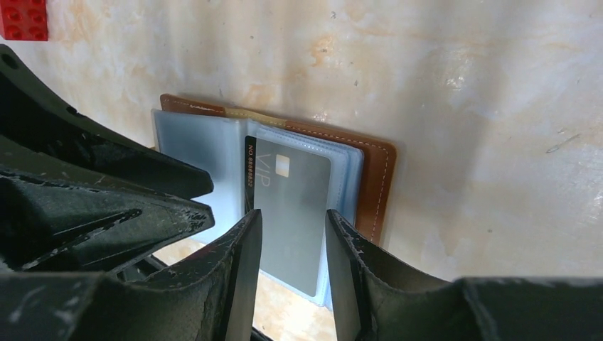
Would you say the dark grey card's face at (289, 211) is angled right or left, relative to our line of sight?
Left
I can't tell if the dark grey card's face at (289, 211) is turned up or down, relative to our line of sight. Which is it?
Down
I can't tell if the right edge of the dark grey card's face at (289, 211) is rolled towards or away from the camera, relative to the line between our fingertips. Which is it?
Towards the camera
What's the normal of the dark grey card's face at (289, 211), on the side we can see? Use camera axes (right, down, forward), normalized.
(-0.55, 0.29, -0.79)
